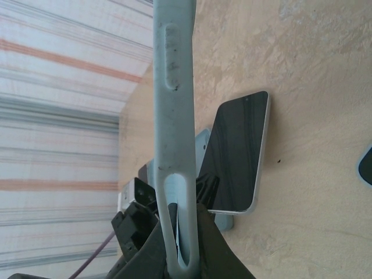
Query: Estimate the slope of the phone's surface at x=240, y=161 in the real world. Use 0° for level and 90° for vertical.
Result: 23 degrees
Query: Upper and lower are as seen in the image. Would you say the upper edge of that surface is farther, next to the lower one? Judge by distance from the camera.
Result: yes
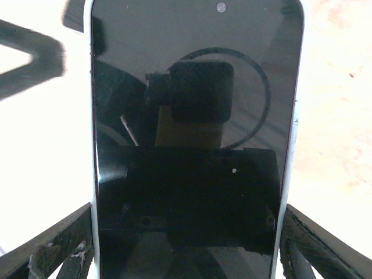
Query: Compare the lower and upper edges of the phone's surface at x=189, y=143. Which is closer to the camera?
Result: upper
